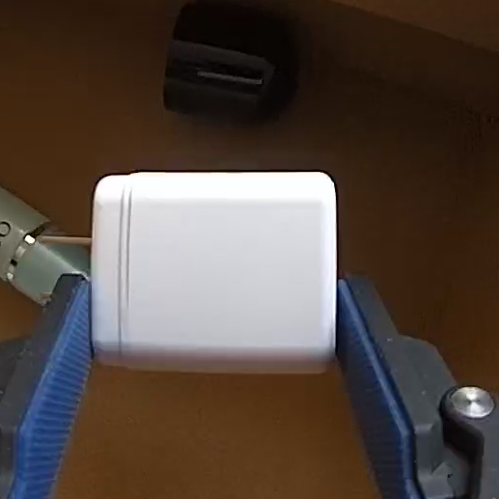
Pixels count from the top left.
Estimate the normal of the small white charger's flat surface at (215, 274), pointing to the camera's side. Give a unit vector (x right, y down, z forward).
x=-0.03, y=-0.11, z=-0.99
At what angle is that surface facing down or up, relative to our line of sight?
Up by 4°
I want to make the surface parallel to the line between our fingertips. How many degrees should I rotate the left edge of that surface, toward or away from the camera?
Turn it toward the camera by 5°
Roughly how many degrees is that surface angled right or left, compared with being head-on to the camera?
Left by 5°
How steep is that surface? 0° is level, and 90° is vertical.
5°
